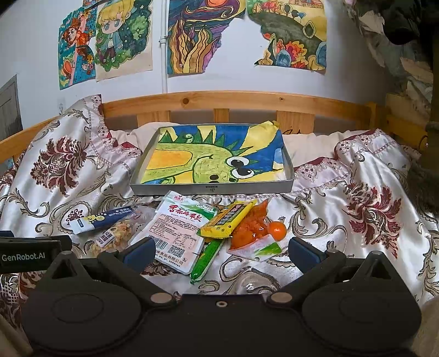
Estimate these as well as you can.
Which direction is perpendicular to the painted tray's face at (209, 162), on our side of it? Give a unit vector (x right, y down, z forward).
x=-0.07, y=-0.73, z=-0.68

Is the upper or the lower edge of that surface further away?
The upper edge

